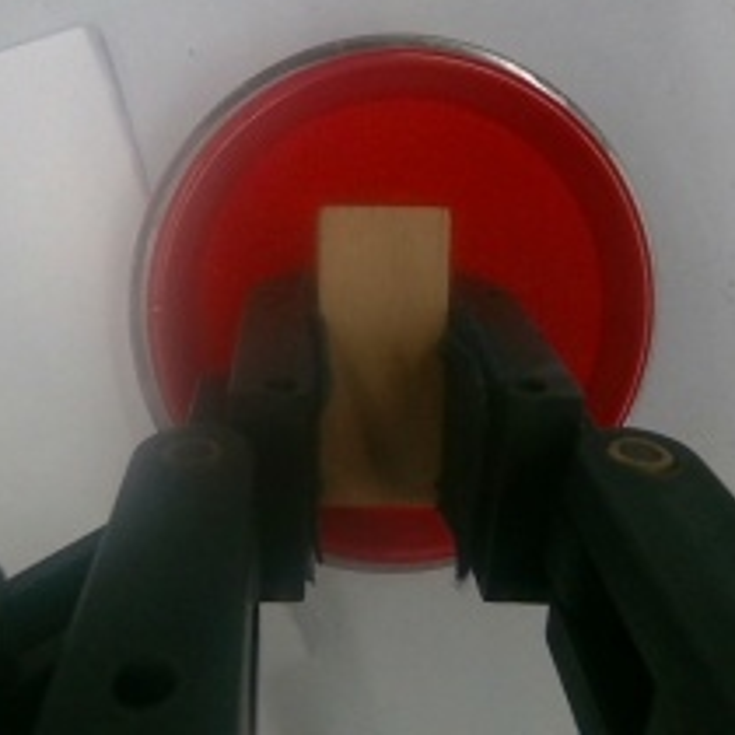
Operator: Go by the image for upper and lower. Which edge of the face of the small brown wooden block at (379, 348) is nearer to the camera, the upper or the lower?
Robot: upper
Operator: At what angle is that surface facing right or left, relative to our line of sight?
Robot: right by 6°
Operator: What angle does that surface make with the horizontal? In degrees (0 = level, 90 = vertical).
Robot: 5°
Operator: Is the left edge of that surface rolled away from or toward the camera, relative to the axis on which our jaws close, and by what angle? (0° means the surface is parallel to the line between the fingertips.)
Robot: toward by 1°
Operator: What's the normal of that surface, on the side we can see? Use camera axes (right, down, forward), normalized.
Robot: x=0.10, y=0.18, z=-0.98
